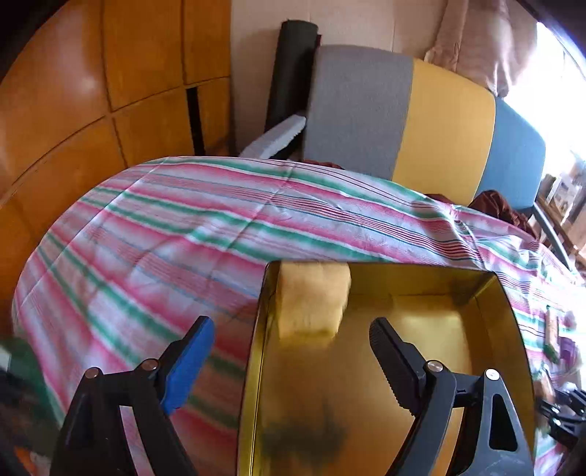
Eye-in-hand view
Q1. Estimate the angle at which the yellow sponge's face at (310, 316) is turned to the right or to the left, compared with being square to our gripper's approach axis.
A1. 2° to the right

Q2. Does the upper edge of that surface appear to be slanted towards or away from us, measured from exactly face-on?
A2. Towards us

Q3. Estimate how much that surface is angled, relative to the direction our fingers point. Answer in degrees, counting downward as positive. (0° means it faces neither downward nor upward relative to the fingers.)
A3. 20

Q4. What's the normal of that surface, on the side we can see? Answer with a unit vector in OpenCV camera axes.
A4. (0.04, 0.51, -0.86)

